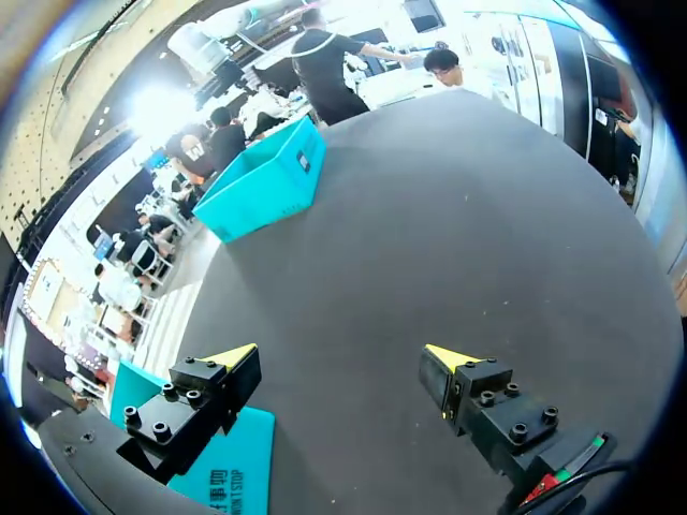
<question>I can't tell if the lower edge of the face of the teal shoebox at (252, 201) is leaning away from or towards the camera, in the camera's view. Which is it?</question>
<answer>away</answer>
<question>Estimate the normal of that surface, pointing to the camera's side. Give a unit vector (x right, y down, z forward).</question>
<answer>[-0.01, 0.77, -0.64]</answer>
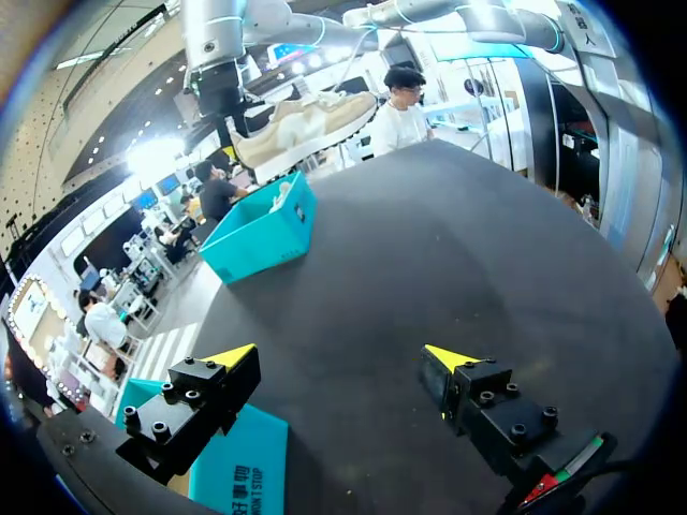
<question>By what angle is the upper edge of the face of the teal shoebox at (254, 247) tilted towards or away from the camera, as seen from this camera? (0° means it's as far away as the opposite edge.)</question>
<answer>towards by 36°</answer>
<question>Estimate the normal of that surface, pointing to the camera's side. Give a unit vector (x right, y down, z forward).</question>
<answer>[0.05, 0.60, -0.80]</answer>
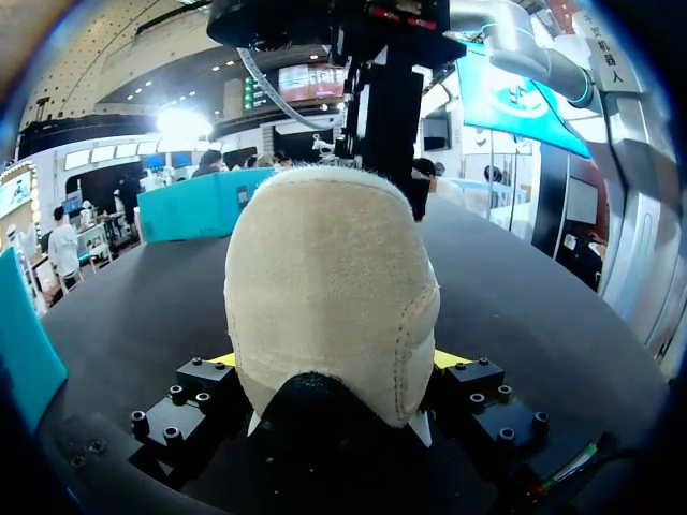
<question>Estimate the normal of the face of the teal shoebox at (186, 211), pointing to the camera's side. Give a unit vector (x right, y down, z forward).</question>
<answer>[-0.04, 0.41, -0.91]</answer>
